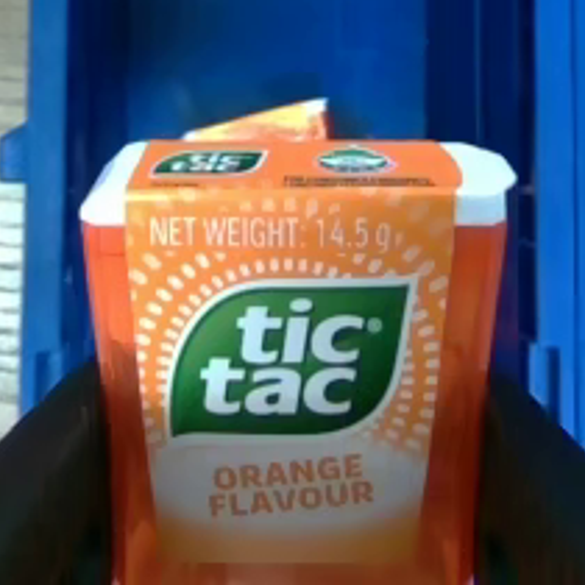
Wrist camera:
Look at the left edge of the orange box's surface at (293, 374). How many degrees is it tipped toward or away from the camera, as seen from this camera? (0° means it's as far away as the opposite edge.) toward by 2 degrees
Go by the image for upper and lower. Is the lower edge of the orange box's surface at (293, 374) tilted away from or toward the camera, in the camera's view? away
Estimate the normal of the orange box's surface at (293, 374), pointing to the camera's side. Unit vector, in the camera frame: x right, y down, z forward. (0.03, 0.39, -0.92)
